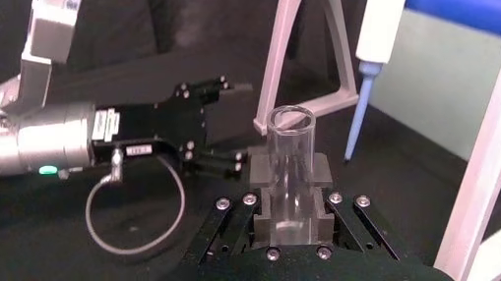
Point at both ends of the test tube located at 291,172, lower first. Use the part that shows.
293,245 and 289,106

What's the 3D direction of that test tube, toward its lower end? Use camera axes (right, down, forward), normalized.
[0.05, 0.90, 0.43]

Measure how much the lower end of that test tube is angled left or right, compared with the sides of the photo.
Right by 2 deg.

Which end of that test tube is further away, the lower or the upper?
The lower end.

